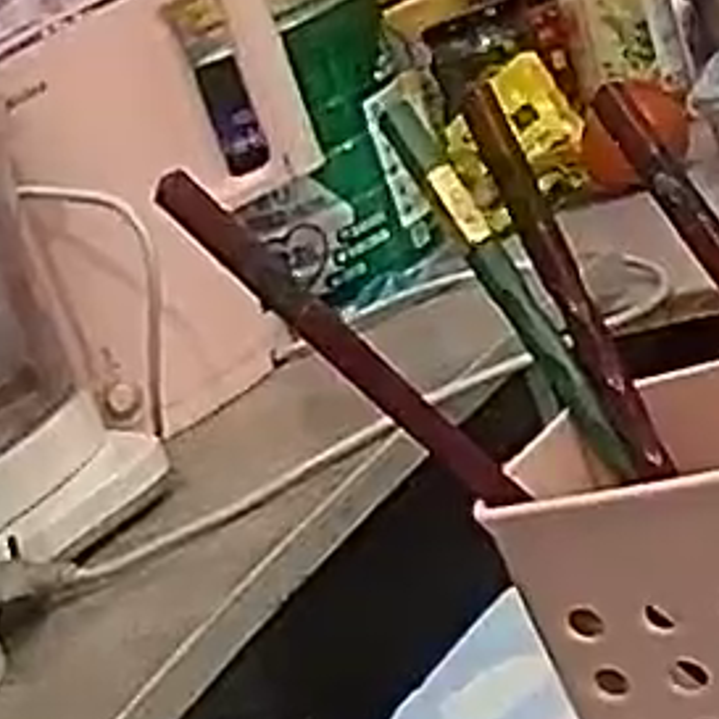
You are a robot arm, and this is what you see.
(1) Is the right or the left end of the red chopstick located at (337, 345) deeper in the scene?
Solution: the right end
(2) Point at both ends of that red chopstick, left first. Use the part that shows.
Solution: (161, 181) and (520, 507)
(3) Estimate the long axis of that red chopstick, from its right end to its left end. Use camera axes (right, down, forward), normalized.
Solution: x=-0.74, y=-0.64, z=-0.20
